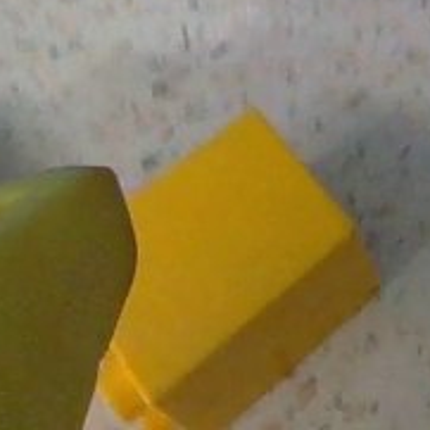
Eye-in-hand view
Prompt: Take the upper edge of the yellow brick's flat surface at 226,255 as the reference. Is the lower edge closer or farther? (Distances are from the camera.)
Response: closer

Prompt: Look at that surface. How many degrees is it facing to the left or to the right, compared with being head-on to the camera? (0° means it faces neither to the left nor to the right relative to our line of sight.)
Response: 15° left

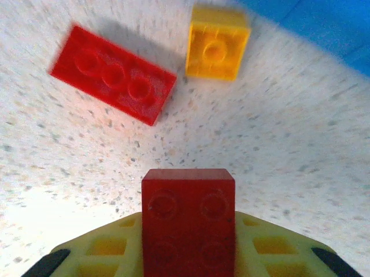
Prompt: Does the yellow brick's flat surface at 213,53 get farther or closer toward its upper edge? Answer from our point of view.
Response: closer

